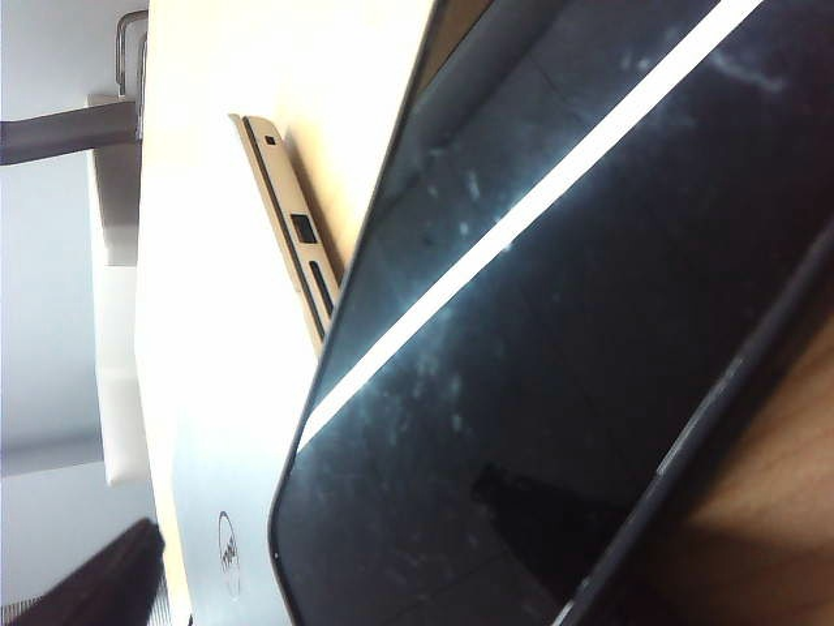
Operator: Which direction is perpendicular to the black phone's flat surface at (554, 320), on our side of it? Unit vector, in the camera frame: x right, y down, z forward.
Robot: [-0.74, 0.01, -0.67]
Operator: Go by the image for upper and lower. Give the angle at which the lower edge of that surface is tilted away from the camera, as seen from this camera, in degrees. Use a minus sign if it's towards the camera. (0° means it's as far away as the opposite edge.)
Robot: 1
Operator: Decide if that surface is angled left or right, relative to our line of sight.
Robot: Left
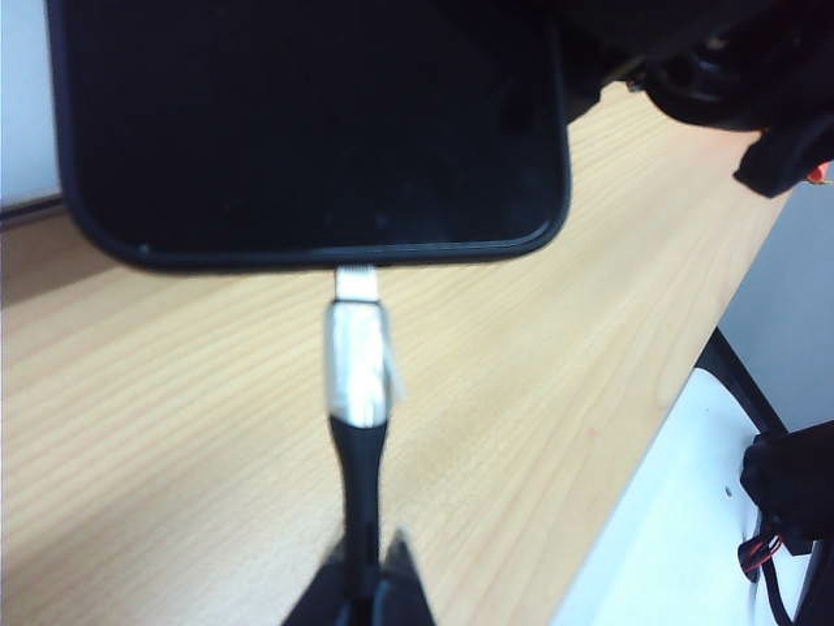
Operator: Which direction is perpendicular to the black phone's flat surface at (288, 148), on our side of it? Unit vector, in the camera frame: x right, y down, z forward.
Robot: [0.37, -0.15, -0.91]
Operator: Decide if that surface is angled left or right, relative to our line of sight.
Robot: Right
